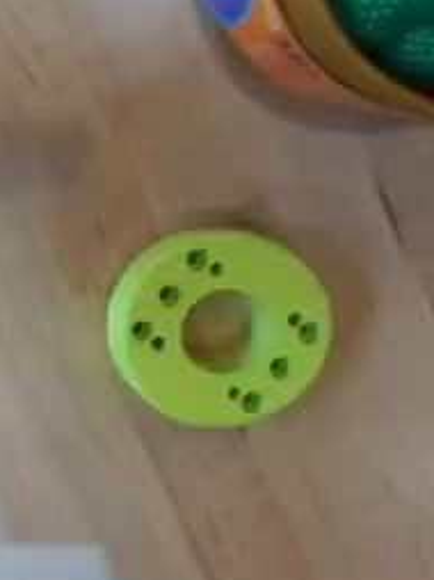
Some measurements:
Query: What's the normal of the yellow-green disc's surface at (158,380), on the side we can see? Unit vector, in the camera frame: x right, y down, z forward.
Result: x=0.41, y=0.17, z=-0.90
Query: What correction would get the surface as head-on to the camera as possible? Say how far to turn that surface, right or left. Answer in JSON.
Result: {"turn": "left", "degrees": 22}
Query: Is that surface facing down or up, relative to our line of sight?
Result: down
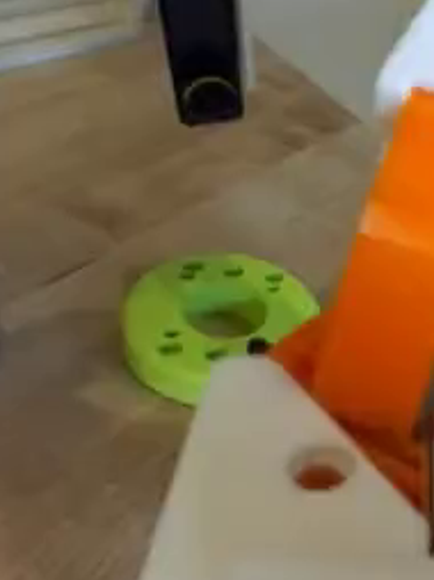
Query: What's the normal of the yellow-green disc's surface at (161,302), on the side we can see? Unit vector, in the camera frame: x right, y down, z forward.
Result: x=0.07, y=-0.76, z=-0.65
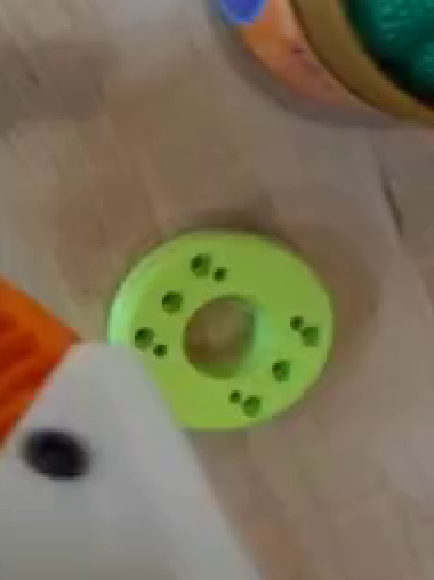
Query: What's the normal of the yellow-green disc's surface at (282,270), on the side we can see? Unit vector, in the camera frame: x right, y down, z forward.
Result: x=0.41, y=0.25, z=-0.88
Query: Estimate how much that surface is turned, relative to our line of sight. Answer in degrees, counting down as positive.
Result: 15
